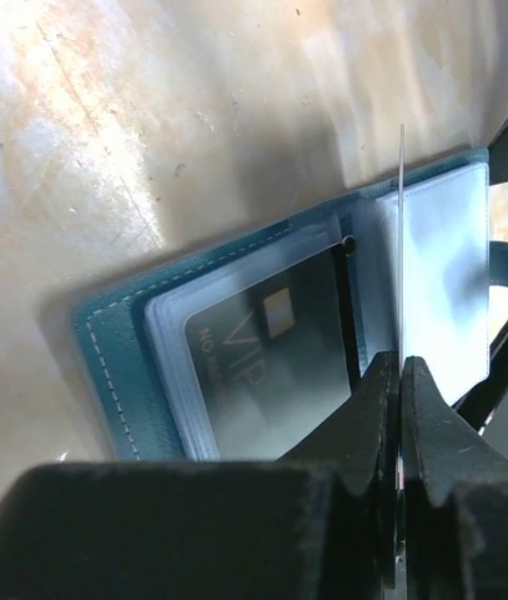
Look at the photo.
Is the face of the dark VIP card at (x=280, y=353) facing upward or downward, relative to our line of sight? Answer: down
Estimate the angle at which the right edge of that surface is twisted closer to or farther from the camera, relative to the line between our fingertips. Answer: farther by 52°
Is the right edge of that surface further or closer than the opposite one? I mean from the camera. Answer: further
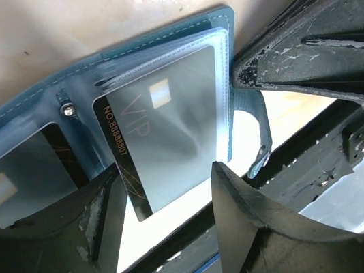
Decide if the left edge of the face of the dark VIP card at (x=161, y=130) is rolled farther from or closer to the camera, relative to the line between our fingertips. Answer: closer
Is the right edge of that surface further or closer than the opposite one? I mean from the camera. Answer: further
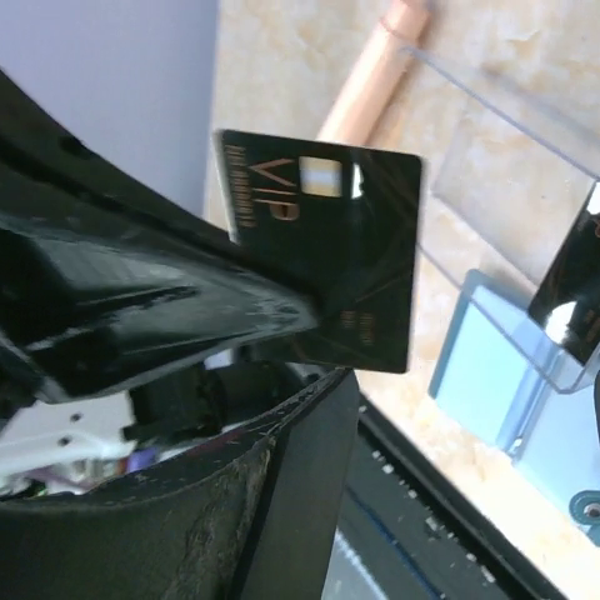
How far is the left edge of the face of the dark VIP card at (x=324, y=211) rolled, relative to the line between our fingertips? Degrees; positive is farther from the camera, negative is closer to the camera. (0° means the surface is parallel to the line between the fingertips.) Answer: -1
